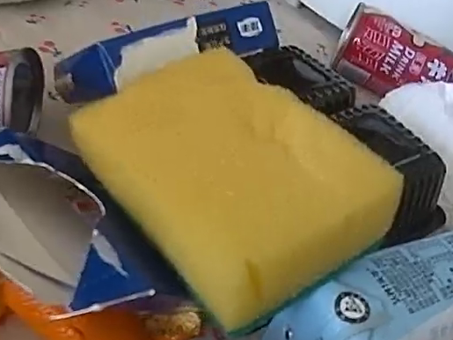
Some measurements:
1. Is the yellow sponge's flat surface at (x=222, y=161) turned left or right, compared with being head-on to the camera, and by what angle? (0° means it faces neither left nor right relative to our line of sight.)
0 deg.
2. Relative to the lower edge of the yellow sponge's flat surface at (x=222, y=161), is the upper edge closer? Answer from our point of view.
Nope.
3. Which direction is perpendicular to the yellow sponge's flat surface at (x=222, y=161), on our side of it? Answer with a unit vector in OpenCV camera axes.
x=0.01, y=-0.70, z=-0.72
